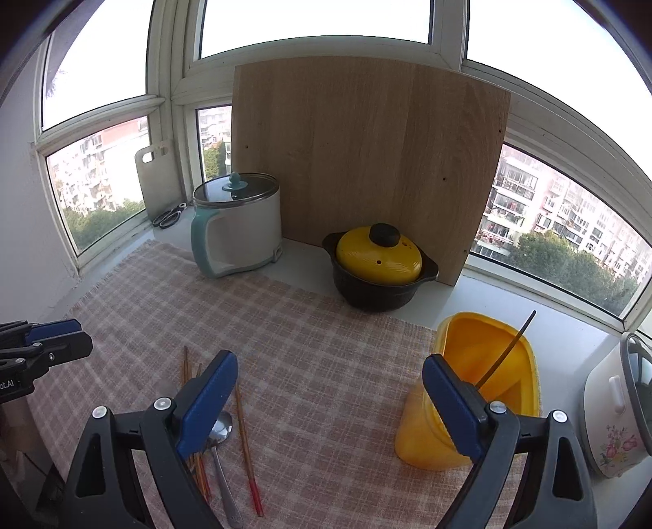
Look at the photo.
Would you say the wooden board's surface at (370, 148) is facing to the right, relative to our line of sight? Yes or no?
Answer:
No
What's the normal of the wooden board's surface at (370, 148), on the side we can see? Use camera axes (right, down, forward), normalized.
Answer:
x=-0.36, y=0.47, z=-0.80
